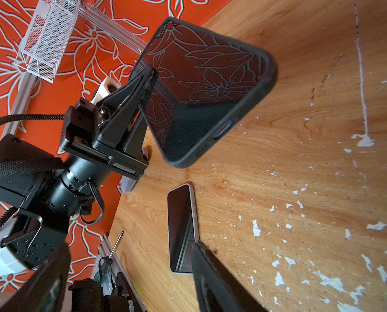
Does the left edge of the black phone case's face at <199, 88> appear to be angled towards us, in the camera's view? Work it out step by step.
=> Normal (right, down, forward): [-0.57, -0.32, -0.76]
Result: No.
